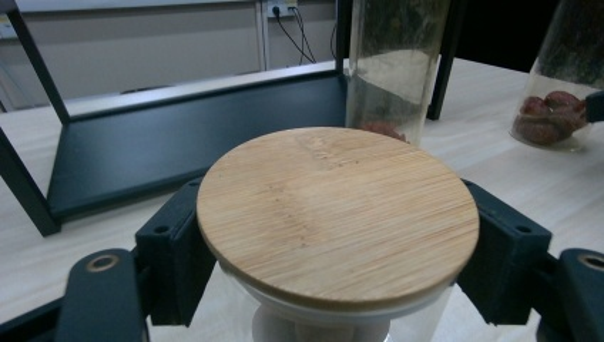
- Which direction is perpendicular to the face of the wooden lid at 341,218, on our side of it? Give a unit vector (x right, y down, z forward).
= (0.02, -0.82, -0.57)
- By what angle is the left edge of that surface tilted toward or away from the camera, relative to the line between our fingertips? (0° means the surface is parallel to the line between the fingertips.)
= toward the camera by 1 degree
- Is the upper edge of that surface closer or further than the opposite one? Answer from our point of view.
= further
